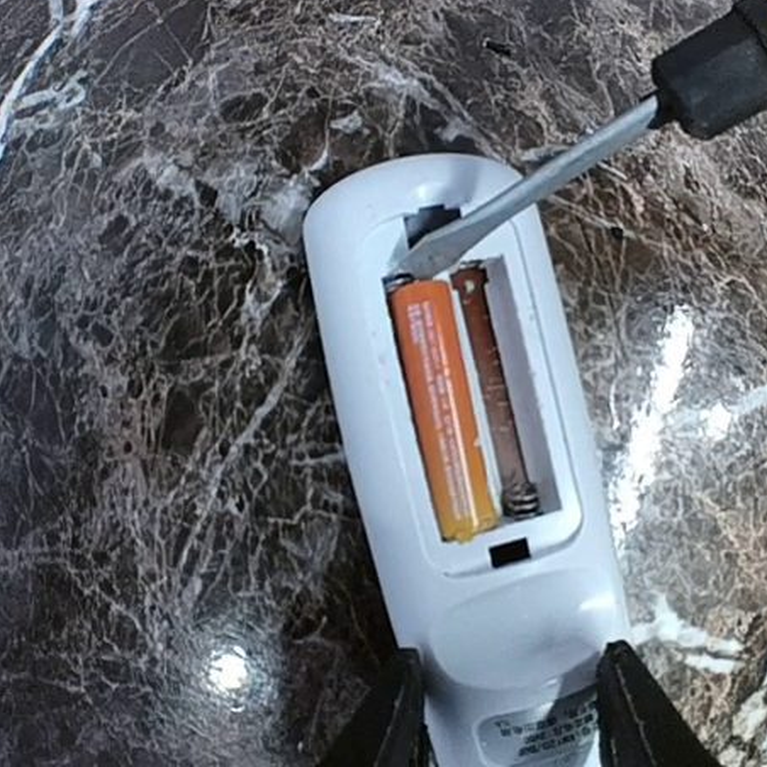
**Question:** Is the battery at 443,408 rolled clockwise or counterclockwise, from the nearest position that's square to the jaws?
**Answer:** counterclockwise

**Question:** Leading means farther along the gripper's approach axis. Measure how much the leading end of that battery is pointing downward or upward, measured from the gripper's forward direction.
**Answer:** upward by 61 deg

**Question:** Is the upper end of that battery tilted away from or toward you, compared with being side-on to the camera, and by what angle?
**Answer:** away from me by 2 deg

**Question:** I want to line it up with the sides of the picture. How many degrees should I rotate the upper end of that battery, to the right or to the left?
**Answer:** turn it to the right by 11 deg

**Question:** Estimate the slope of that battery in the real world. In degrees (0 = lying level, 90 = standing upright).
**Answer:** 1 deg

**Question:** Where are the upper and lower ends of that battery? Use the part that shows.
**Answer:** 418,274 and 470,541

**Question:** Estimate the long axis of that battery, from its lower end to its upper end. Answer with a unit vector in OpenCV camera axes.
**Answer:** [-0.18, -0.98, 0.09]

